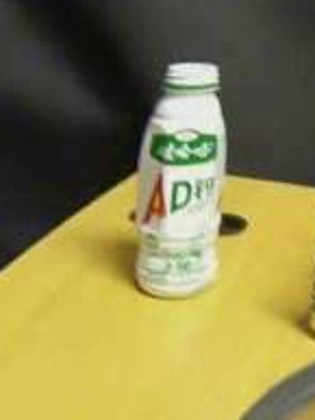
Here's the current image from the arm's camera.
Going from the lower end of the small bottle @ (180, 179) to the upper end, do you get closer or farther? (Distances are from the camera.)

closer

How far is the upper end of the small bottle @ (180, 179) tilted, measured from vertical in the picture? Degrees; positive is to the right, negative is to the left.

4

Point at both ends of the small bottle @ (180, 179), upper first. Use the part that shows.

(191, 63) and (177, 297)

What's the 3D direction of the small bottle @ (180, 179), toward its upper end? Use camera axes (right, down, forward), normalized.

(-0.02, -0.97, -0.24)

